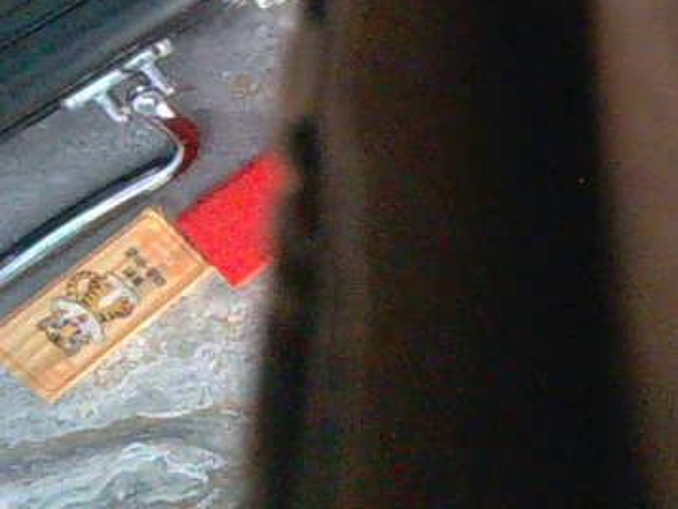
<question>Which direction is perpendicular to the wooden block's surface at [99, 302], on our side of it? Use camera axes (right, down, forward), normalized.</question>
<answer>[0.04, 0.27, -0.96]</answer>
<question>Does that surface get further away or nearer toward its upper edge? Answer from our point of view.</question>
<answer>nearer</answer>
